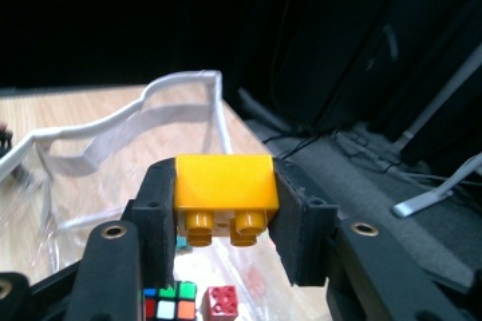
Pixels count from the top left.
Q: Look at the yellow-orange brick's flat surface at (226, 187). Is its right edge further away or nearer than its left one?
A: Further away
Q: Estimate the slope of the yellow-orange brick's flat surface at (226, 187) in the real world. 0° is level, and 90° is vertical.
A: 18°
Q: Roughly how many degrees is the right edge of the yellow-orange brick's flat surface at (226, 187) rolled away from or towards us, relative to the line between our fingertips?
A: 5° away
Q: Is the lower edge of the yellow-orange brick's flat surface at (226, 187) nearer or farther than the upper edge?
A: Nearer
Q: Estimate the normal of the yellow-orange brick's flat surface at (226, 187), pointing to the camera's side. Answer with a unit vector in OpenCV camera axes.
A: [0.21, -0.48, -0.85]
